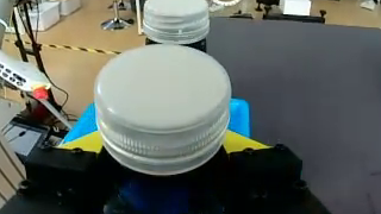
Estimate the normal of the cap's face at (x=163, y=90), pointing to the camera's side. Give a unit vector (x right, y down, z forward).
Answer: [0.06, -0.59, -0.81]
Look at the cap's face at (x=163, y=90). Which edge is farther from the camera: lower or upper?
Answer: Upper
